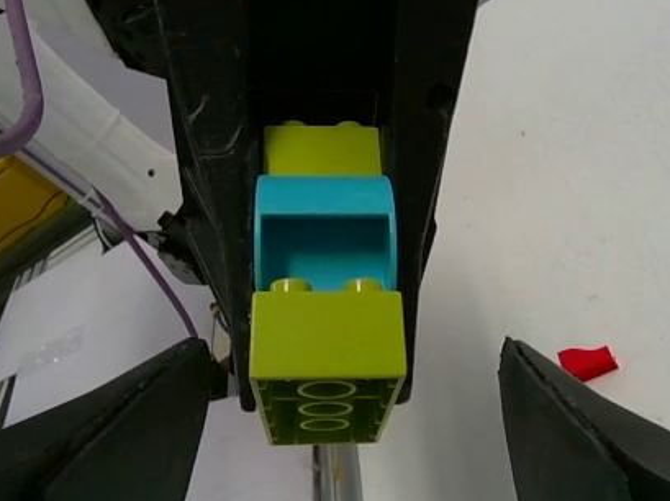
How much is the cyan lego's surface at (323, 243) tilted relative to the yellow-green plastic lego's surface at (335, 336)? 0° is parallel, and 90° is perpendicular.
13 degrees
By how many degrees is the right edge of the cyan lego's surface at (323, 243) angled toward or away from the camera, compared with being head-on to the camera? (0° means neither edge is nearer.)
Away from the camera by 3 degrees
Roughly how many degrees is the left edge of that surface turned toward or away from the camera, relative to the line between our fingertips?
Toward the camera by 8 degrees
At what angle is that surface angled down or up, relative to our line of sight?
Up by 14 degrees
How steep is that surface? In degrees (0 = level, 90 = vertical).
49 degrees
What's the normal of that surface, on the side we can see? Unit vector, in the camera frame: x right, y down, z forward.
(0.06, -0.22, -0.97)
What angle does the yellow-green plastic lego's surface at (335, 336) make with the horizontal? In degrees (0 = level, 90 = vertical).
41 degrees
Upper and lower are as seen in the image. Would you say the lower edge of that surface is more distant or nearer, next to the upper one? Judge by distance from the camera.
Nearer
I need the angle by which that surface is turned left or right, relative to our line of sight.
Right by 2 degrees
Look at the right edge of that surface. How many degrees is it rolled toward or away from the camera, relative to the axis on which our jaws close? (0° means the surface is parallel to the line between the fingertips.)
Away from the camera by 6 degrees
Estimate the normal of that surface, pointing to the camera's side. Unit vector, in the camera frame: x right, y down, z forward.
(0.04, -0.44, -0.90)
